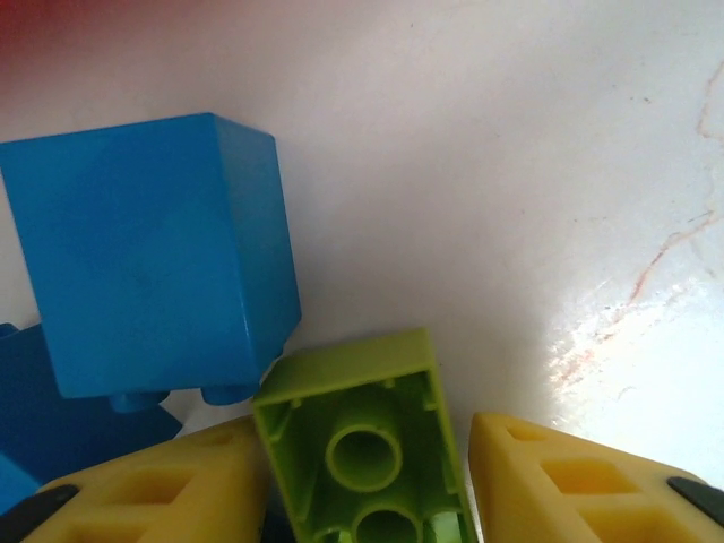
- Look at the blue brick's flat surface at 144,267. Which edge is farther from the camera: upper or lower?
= the lower edge
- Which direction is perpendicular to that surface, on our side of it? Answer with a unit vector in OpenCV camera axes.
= x=-0.05, y=0.20, z=-0.98
